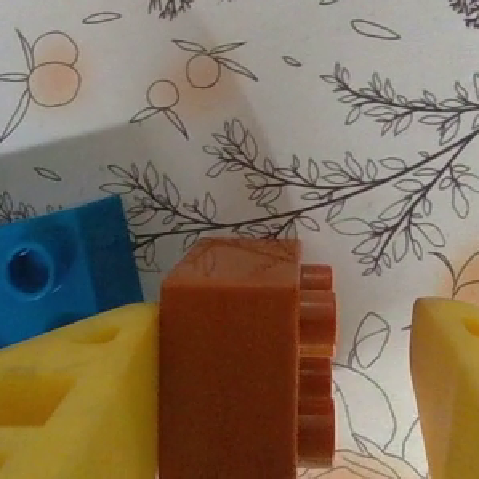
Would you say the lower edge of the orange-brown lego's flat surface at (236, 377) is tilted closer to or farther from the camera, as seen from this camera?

Farther.

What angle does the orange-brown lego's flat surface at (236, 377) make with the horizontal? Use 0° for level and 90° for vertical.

5 degrees.

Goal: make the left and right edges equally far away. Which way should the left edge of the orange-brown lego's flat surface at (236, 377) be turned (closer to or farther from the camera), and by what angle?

Turn it 8 degrees closer to the camera.

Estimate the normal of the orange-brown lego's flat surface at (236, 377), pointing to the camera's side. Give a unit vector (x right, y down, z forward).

x=-0.13, y=0.22, z=-0.97

